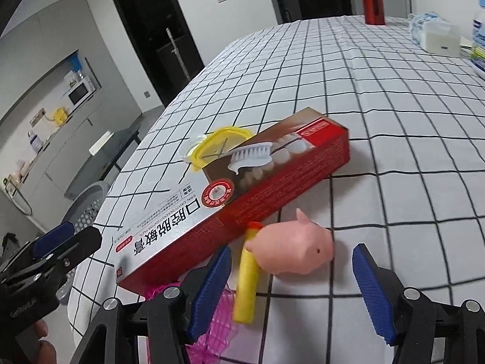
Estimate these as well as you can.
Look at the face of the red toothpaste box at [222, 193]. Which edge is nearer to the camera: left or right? Right
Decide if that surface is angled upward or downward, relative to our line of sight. Up
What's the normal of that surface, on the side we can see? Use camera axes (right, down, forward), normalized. [-0.36, -0.64, -0.68]
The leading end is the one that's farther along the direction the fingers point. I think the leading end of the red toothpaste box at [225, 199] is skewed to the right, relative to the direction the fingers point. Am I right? Yes
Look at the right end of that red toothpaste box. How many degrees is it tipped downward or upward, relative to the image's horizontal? Up by 35°
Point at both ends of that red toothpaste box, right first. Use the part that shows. [343, 123] and [116, 281]
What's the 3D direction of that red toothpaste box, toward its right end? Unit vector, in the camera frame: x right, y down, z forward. [0.83, -0.55, 0.07]
